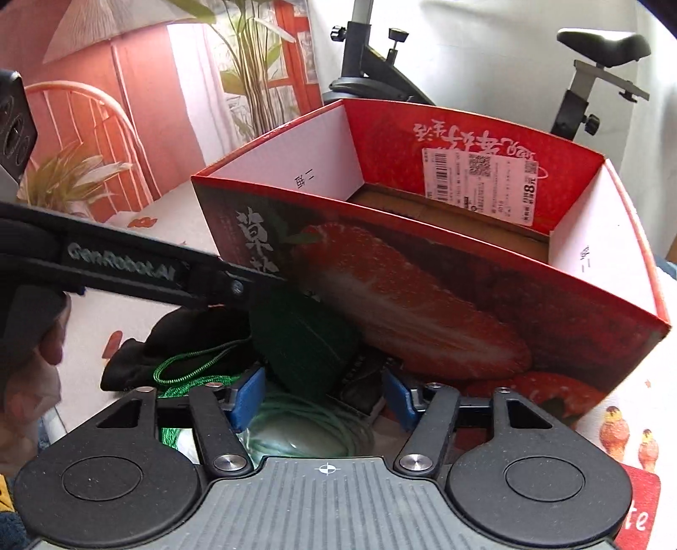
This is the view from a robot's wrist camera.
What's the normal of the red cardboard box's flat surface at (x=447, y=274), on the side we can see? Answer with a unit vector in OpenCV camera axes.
(-0.53, 0.61, -0.59)
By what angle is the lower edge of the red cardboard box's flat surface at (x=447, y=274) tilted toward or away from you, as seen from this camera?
39 degrees away from me
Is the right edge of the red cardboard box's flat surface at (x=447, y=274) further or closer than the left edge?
closer
